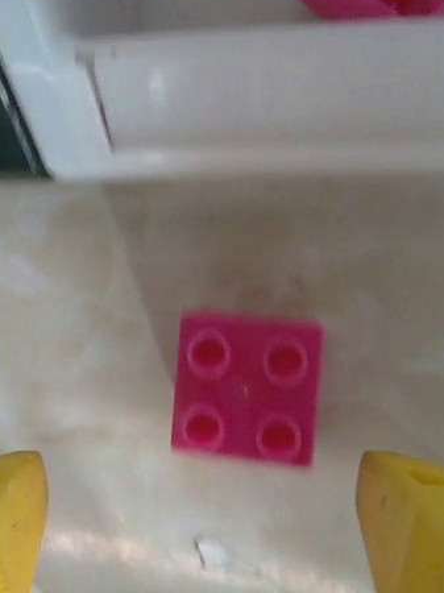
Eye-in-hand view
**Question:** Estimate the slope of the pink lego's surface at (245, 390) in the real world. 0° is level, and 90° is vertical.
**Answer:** 3°

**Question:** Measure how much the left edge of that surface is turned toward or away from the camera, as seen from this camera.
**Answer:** away by 2°

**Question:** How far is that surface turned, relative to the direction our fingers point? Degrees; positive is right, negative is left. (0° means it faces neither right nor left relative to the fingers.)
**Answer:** -8

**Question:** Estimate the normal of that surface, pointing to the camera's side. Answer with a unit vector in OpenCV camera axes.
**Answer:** [-0.09, 0.01, -1.00]

